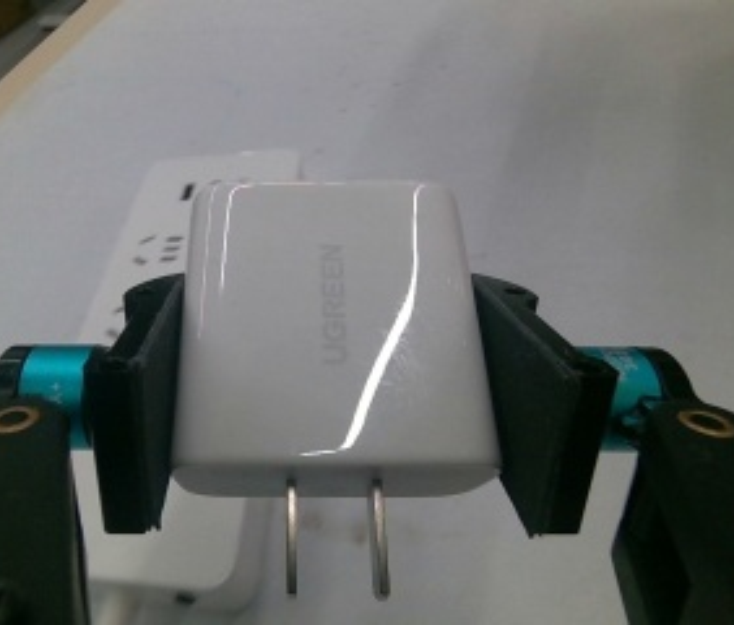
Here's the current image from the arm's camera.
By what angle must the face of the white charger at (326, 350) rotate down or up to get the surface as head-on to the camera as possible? turn it 23 degrees down
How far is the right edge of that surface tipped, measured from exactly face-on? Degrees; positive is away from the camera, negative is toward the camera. 4
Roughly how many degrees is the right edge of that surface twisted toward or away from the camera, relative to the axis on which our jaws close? 1 degree toward
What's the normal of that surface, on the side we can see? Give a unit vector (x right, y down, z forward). x=0.13, y=-0.45, z=-0.88
